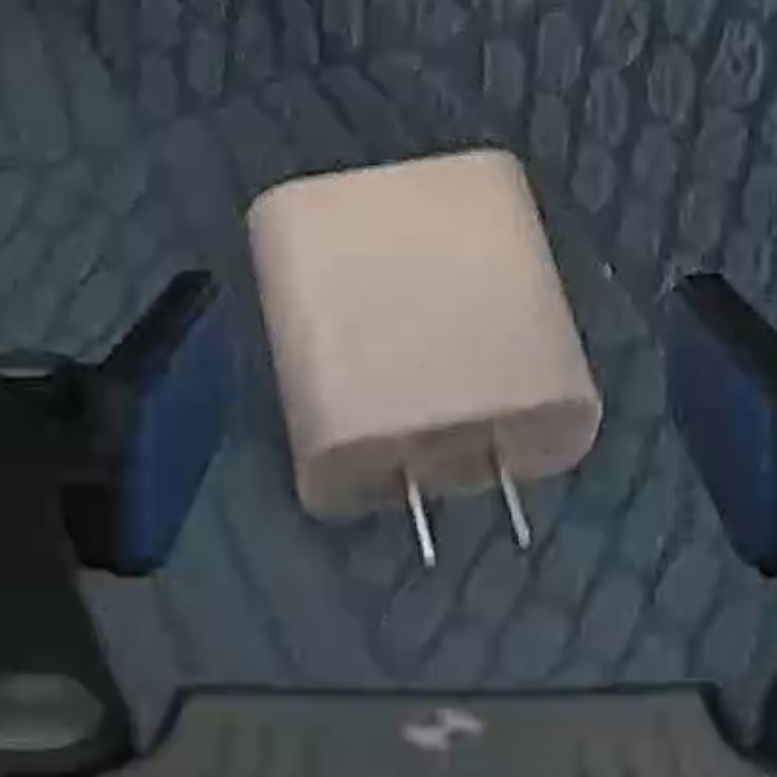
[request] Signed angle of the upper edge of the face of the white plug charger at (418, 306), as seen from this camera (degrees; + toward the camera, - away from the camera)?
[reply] -25
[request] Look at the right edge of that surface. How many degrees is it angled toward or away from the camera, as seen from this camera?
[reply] toward the camera by 1°
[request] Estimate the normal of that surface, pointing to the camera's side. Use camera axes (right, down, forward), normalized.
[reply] (-0.03, -0.37, -0.93)
